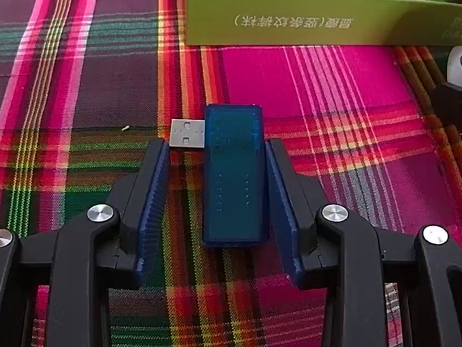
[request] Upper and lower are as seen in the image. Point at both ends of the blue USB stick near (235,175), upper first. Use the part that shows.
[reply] (237,104) and (232,246)
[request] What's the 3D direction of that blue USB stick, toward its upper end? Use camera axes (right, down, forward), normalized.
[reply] (0.04, -0.97, 0.24)
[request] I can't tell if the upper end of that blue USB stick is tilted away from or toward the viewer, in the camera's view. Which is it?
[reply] away
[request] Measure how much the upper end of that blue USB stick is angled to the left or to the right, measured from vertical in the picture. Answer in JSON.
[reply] {"direction": "right", "degrees": 2}
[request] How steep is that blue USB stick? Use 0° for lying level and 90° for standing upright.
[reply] 7°
